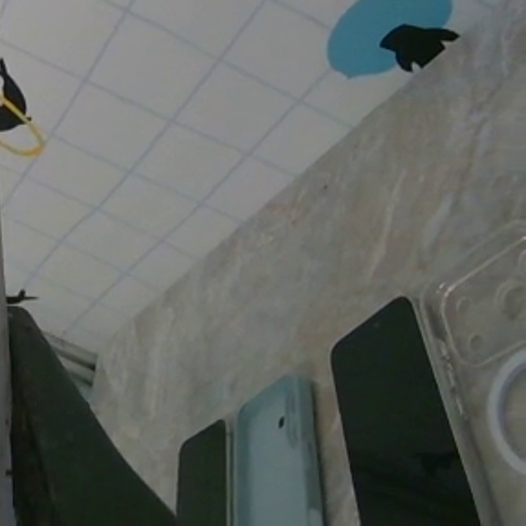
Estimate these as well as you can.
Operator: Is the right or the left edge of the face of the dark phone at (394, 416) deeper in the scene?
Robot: The left edge.
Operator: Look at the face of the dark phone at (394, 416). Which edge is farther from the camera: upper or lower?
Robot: The upper edge.
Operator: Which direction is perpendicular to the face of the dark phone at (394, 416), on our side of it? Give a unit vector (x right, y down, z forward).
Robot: x=-0.83, y=-0.34, z=-0.45
